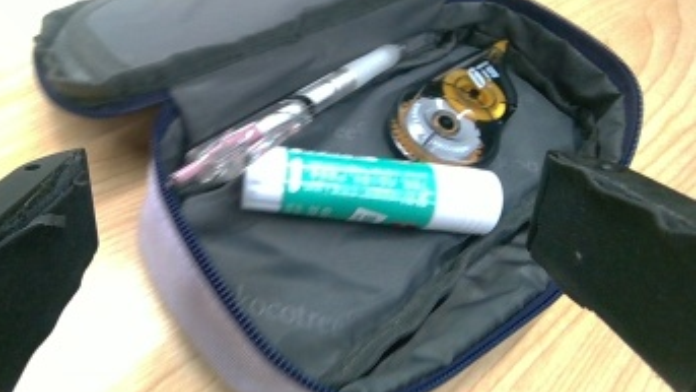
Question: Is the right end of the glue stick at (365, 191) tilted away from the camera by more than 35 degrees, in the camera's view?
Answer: No.

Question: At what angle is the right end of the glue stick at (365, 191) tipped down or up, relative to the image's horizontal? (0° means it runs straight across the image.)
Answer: Down by 7 degrees.

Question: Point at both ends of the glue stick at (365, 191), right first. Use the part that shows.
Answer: (502, 207) and (243, 176)

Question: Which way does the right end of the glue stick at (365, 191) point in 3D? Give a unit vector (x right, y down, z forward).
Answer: (0.96, 0.11, 0.25)

